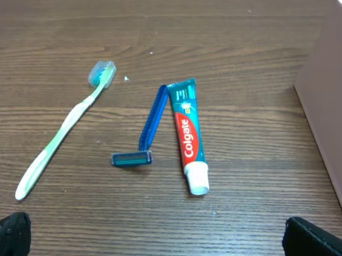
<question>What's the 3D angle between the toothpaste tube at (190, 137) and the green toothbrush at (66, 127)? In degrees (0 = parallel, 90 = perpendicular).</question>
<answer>24 degrees</answer>
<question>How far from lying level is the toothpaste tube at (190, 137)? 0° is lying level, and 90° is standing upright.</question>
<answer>1 degree</answer>
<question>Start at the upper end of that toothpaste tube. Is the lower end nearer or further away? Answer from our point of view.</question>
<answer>nearer</answer>
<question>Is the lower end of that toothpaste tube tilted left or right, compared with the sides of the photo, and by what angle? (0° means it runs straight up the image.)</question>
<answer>10 degrees right</answer>
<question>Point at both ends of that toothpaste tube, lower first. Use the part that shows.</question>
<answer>(200, 195) and (180, 80)</answer>
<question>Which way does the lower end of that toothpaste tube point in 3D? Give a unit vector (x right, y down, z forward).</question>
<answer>[0.09, 0.76, -0.65]</answer>
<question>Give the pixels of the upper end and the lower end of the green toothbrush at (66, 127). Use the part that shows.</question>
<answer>(114, 62) and (15, 198)</answer>
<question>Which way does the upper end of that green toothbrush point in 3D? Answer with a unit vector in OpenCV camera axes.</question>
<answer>[0.32, -0.74, 0.59]</answer>
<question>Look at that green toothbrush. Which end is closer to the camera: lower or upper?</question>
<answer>lower</answer>
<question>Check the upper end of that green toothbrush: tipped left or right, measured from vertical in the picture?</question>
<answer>right</answer>
